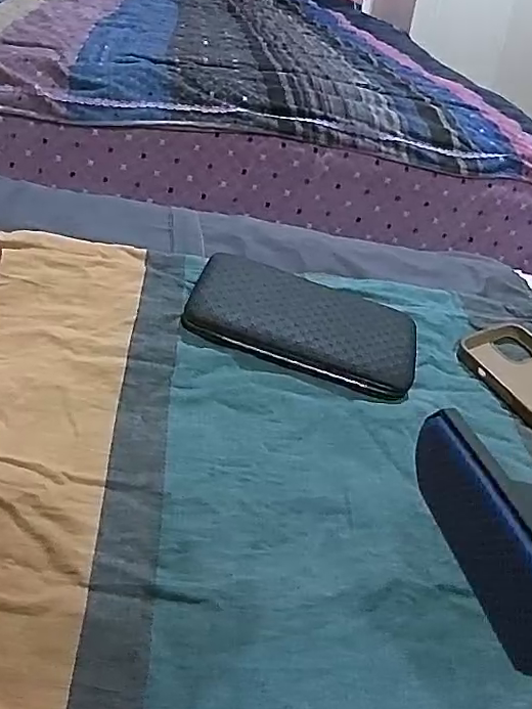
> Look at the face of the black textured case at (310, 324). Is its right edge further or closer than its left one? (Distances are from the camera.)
Further.
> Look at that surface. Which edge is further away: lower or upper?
The upper edge.
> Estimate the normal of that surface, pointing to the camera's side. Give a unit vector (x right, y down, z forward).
(0.26, -0.67, -0.70)
